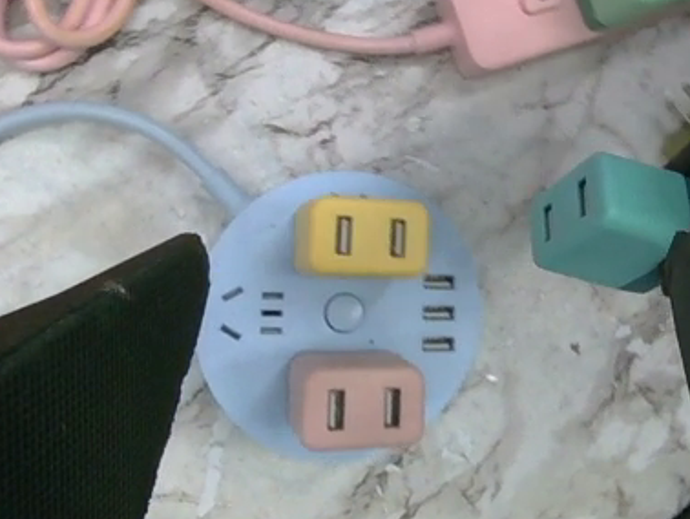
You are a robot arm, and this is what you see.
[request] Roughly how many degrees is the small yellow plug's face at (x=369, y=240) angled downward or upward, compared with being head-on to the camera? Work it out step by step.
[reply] Normal (right, down, forward): [0.16, -0.01, -0.99]
Result: 2° upward
